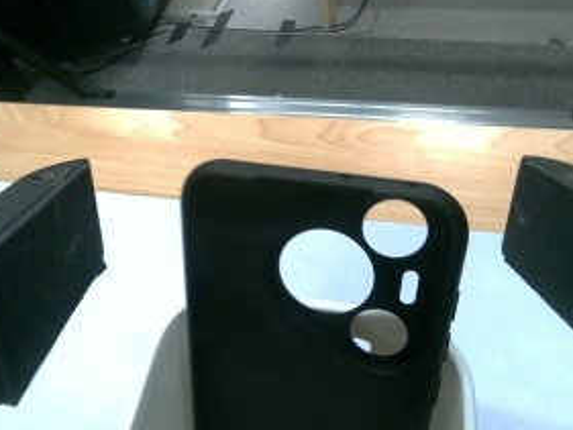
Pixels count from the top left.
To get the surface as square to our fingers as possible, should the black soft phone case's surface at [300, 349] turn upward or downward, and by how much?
Turn it upward by 3°

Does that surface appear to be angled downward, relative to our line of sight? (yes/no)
Yes

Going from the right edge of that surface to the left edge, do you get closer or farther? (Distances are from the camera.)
Farther

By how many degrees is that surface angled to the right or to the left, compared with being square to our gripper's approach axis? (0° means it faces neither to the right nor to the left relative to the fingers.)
To the left by 15°

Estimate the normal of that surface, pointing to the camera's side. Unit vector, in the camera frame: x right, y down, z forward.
(-0.22, 0.39, -0.90)

